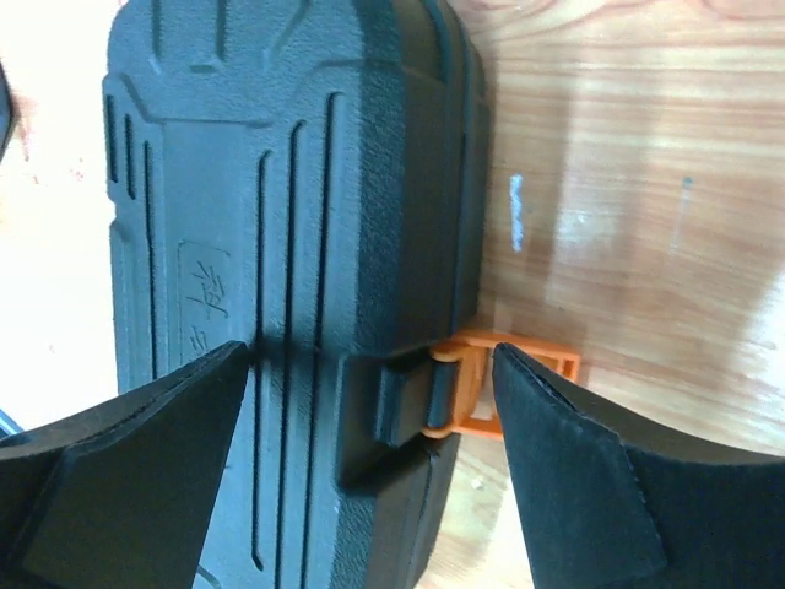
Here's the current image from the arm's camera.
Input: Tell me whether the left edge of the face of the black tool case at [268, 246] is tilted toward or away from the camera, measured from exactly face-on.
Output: Away from the camera
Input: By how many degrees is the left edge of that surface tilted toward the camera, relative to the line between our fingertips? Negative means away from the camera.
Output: -33
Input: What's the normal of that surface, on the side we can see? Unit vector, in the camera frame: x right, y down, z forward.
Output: x=-0.54, y=0.15, z=-0.83
